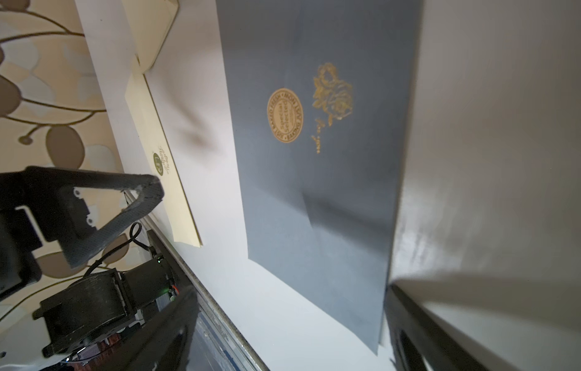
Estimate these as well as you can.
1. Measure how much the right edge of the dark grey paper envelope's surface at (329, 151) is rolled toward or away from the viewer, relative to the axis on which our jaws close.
Toward by 41 degrees.
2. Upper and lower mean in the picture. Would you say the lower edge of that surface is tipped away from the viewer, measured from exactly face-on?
Yes.
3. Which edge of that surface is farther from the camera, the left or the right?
Left.
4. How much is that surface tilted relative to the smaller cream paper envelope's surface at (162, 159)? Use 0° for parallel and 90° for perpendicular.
0 degrees.
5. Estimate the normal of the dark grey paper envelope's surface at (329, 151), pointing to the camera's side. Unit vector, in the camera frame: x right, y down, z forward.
[-0.66, 0.29, -0.69]
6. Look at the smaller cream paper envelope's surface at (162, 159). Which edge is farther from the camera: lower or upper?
Lower.
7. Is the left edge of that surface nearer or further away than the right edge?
Further away.
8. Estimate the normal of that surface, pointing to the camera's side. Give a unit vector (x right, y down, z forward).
[-0.66, 0.29, -0.69]
